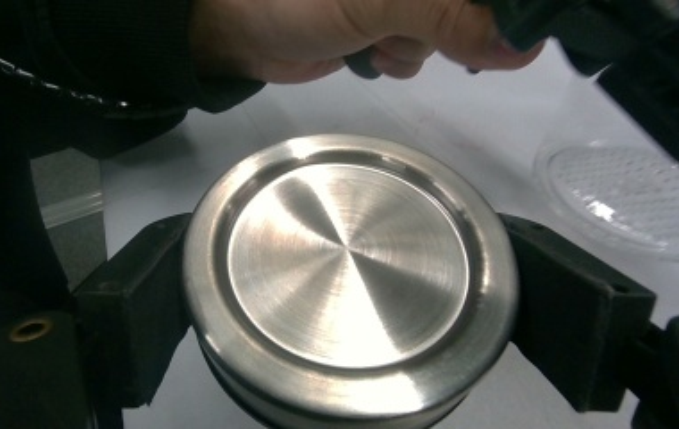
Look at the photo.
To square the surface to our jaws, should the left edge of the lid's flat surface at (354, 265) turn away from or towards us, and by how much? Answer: turn it 4 deg towards us
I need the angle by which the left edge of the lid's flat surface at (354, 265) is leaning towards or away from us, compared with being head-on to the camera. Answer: 3 deg towards us
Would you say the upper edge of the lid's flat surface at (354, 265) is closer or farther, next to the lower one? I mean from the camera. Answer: farther
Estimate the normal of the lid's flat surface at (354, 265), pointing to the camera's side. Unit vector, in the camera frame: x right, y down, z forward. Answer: [0.01, -0.54, -0.84]
